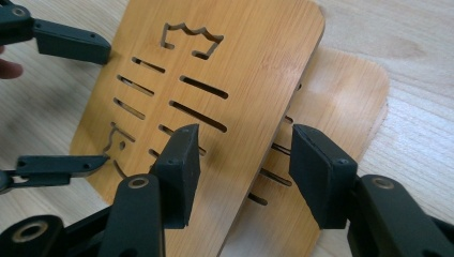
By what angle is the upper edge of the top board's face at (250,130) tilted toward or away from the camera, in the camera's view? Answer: 6 degrees away from the camera
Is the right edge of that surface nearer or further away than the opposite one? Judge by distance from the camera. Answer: nearer
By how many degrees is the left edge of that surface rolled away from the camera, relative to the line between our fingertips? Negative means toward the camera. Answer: 26
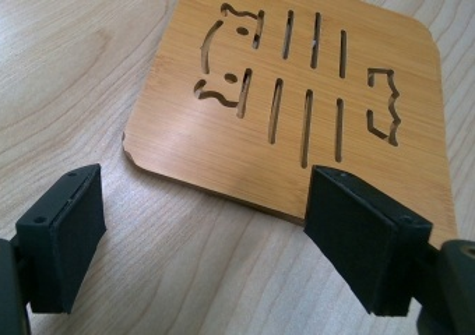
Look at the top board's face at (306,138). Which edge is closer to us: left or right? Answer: the left edge
